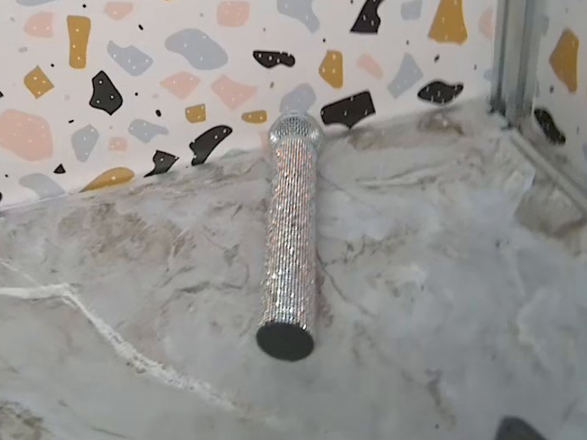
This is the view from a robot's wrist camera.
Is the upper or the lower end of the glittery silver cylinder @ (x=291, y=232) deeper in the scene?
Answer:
the upper end
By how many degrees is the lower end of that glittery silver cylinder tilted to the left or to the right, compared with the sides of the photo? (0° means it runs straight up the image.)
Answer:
to the left by 1 deg
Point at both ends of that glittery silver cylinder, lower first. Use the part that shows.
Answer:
(x=289, y=360) and (x=293, y=113)
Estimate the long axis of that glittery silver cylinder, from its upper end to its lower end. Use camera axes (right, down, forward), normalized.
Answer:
x=-0.02, y=0.70, z=-0.72
